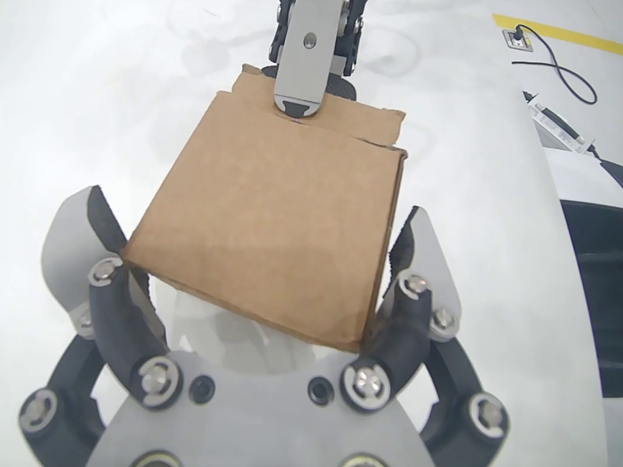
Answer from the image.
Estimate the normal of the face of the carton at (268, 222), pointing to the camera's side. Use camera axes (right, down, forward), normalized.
[0.18, -0.32, -0.93]
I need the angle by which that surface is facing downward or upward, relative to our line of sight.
21° up
